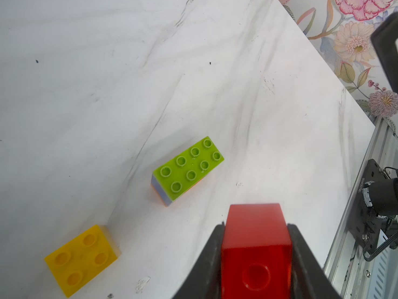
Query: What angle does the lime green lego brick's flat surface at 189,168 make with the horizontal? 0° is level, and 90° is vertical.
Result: 1°.
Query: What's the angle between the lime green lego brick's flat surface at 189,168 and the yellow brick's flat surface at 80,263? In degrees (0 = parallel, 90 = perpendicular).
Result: 4°.
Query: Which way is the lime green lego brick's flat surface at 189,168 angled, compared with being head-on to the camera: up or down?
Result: Up.
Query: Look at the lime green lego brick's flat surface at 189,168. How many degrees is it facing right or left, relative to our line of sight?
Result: Right by 10°.
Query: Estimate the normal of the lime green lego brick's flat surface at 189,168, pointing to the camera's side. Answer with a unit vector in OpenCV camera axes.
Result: [0.22, -0.34, -0.91]
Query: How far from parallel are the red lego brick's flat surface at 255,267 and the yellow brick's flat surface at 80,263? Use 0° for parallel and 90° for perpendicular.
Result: 31°.
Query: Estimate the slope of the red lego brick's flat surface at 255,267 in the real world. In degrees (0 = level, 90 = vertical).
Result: 27°.
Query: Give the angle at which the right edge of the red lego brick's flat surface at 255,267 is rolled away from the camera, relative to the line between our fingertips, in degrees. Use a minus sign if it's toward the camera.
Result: 9
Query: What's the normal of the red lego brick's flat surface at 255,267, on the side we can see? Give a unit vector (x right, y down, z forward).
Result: [-0.14, -0.05, -0.99]
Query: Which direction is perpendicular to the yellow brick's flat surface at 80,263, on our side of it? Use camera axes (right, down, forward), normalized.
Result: [0.29, -0.34, -0.89]
